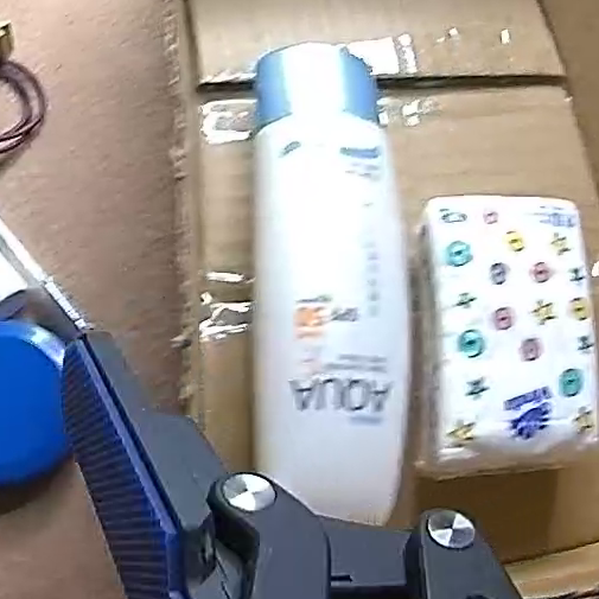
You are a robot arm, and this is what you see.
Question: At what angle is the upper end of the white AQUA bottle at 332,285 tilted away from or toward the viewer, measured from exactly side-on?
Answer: 24 degrees away

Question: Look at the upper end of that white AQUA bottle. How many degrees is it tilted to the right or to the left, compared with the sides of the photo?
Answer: 3 degrees left

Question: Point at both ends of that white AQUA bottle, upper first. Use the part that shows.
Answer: 305,43 and 326,527

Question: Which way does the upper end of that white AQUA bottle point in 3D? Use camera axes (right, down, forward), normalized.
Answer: (-0.04, -0.94, 0.35)

